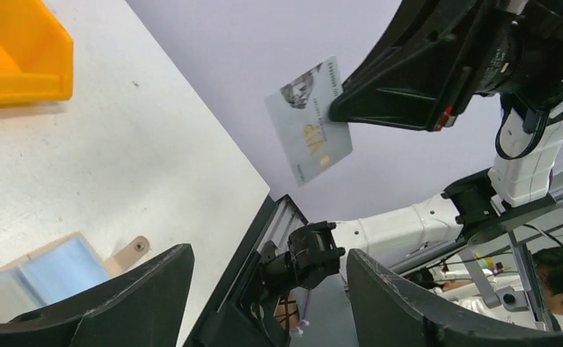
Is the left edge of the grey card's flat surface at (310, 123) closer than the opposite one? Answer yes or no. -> yes
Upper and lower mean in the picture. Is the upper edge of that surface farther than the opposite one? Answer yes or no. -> no
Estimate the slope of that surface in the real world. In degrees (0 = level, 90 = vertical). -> 67 degrees
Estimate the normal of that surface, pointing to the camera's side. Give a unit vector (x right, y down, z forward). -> (0.48, 0.47, -0.74)
